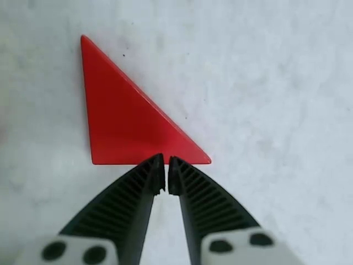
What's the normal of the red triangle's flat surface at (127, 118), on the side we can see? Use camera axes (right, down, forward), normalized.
x=0.00, y=0.28, z=-0.96

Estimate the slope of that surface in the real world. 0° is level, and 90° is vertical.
3 deg

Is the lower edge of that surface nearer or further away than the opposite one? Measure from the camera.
further away

